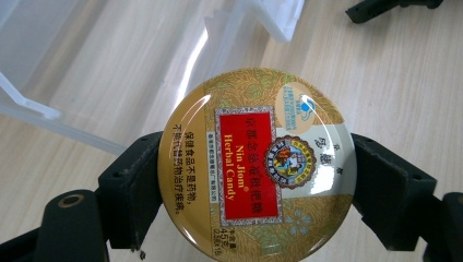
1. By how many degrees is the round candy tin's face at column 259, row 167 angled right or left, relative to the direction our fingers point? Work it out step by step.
Normal (right, down, forward): [-0.02, -0.06, -1.00]
Fingers: [0.00, -0.30, 0.95]
Result: Left by 1°
